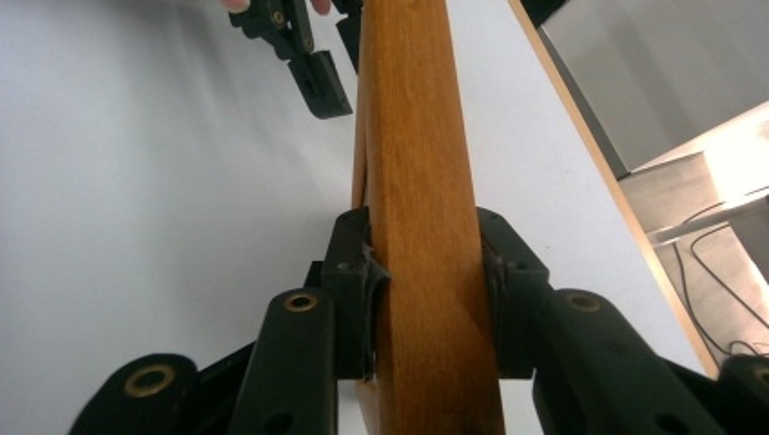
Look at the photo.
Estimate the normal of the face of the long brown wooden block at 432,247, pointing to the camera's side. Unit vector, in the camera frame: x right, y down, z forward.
(0.16, -0.32, -0.93)
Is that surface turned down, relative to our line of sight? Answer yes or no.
No
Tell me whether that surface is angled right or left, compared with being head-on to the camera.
Right
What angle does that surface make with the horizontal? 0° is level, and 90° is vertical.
17 deg
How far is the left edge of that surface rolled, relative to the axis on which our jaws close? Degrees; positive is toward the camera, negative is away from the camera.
9
